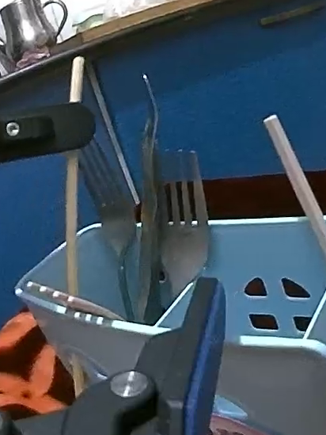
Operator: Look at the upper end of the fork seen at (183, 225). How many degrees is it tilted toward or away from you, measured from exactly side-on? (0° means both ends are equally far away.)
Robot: 26° toward
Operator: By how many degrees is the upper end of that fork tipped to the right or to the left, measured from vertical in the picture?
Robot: 1° right
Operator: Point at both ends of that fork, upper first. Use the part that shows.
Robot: (185, 151) and (183, 299)
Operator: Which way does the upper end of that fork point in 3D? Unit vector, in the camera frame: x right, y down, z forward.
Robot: x=0.00, y=-0.91, z=-0.41
